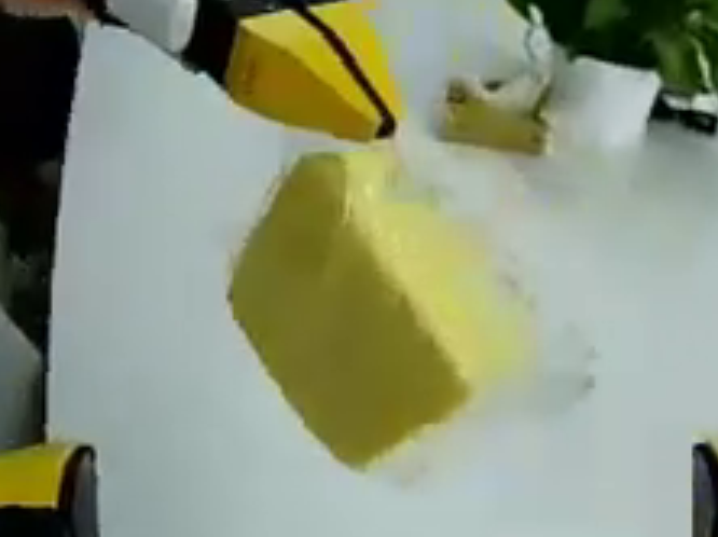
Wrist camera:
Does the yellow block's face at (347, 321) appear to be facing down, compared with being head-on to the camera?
Yep.
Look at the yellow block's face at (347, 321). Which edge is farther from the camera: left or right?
Left.
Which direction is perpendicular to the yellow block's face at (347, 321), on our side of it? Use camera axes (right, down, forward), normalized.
[-0.63, 0.15, -0.76]
